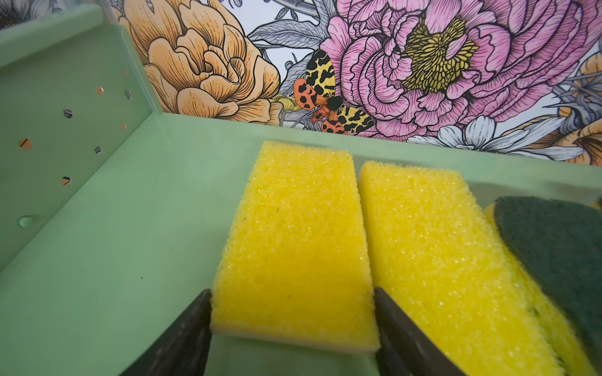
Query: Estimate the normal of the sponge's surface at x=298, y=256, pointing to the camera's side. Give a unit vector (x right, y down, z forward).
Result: [0.12, -0.68, -0.72]
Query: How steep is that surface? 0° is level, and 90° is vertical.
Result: 4 degrees
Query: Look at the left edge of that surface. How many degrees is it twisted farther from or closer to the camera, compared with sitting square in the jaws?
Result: closer by 5 degrees
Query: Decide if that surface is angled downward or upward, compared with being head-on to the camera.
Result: up
